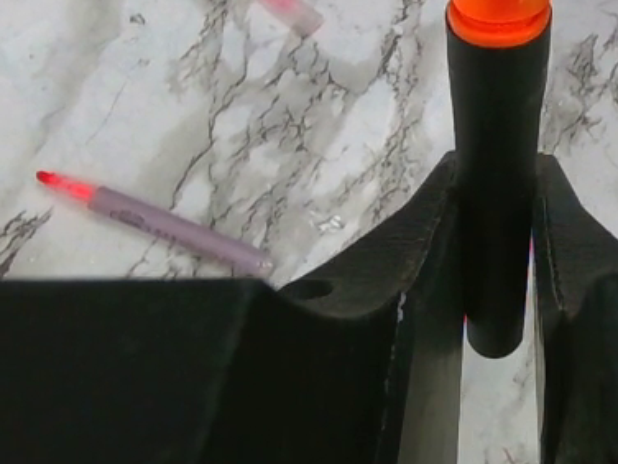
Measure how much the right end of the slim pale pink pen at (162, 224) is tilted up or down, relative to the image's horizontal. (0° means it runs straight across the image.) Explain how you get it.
Ends: right (272, 268); left (36, 173)
Result: down by 22°

